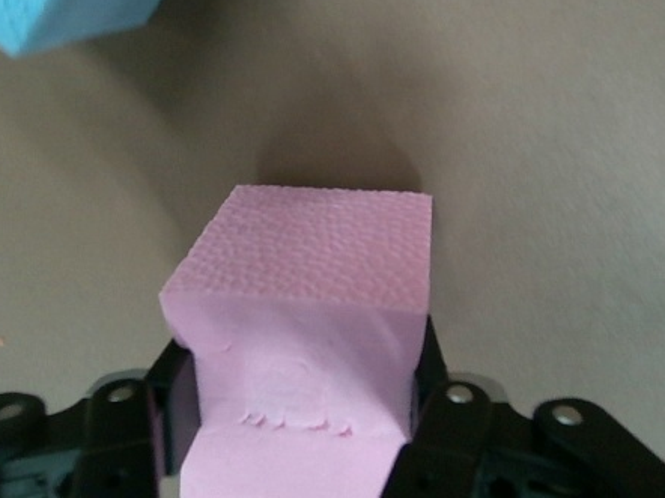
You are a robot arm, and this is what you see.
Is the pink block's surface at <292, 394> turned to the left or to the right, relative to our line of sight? left
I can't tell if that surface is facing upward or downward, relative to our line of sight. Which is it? down
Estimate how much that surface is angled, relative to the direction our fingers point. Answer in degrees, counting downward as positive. 13
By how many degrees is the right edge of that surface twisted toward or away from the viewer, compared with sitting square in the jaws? 7° toward
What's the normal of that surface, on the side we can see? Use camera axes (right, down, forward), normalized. x=-0.14, y=0.47, z=-0.87
